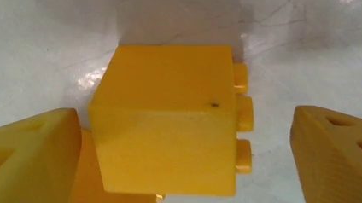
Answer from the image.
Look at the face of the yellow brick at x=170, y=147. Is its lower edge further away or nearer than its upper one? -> Further away
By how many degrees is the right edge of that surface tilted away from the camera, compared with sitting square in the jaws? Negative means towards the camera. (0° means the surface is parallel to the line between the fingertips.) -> -6
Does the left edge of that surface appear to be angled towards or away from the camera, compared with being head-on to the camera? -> Away
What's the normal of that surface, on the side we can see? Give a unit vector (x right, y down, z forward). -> (-0.11, 0.63, -0.77)
